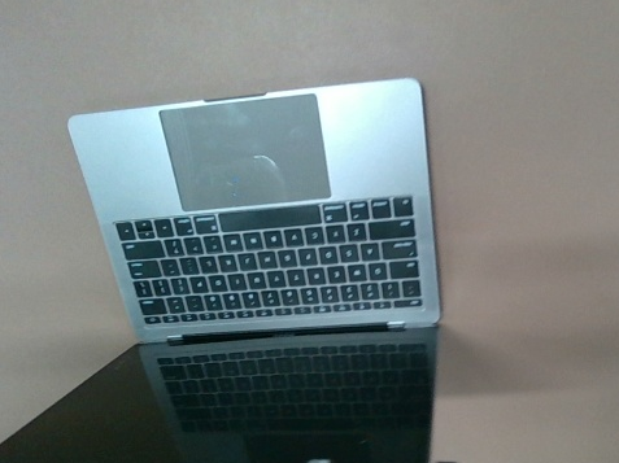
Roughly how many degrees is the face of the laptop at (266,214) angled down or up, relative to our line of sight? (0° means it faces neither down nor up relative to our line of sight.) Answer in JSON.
{"direction": "down", "degrees": 12}
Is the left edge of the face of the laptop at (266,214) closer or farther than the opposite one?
farther
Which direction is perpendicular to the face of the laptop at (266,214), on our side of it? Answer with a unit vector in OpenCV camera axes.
(-0.27, 0.22, -0.94)
